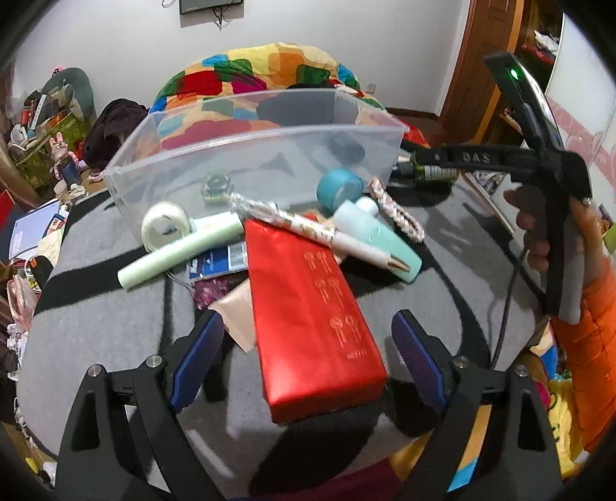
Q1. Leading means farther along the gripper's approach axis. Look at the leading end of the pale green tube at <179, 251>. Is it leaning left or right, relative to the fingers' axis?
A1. right

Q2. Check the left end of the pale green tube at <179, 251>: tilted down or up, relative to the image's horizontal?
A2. down

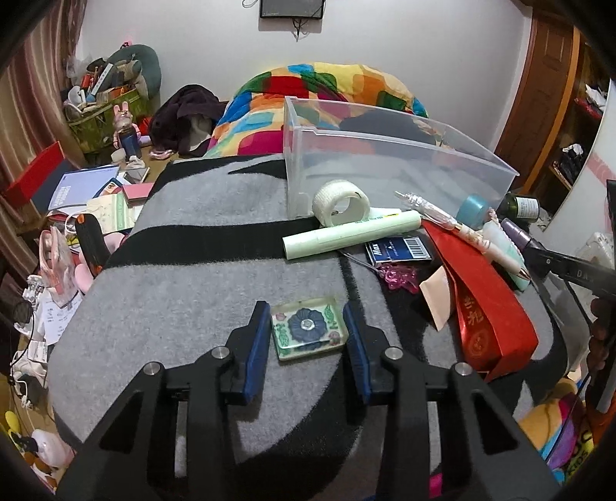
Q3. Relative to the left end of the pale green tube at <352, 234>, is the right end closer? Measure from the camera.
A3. no

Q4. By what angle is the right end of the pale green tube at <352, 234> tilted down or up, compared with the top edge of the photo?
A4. 13 deg up

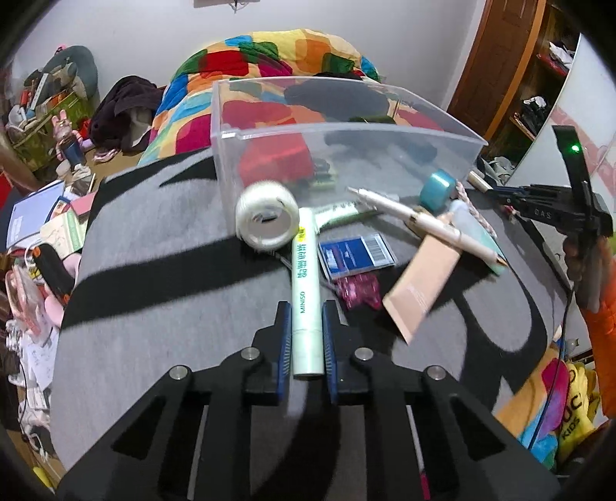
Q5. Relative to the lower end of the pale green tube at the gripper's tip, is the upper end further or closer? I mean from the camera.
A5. further

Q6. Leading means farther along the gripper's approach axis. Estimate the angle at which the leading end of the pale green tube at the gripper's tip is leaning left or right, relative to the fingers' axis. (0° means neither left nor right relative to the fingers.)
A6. 2 deg left

